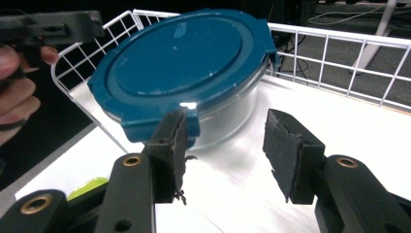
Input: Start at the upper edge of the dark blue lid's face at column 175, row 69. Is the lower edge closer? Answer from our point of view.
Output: Yes.
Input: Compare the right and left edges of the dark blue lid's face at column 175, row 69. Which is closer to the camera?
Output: Right.
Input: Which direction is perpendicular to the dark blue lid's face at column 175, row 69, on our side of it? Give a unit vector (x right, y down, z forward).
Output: x=-0.23, y=-0.65, z=-0.72
